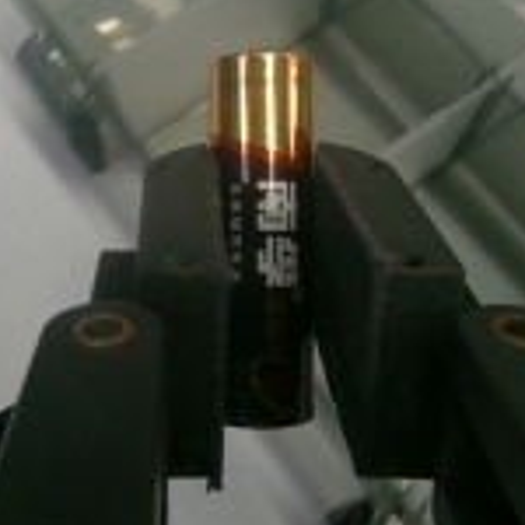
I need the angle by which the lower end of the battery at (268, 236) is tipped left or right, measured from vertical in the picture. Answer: 1 deg right
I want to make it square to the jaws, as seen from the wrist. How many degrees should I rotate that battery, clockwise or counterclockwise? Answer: turn it 1 deg clockwise
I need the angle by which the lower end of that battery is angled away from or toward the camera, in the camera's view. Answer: 0 deg
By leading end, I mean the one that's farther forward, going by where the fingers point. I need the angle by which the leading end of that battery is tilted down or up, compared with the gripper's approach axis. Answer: 68 deg up
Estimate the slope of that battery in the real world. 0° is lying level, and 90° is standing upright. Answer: 16 deg
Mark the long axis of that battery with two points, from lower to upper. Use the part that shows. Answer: (270, 425) and (265, 53)
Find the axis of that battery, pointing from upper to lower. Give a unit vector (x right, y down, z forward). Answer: (0.01, 1.00, 0.04)
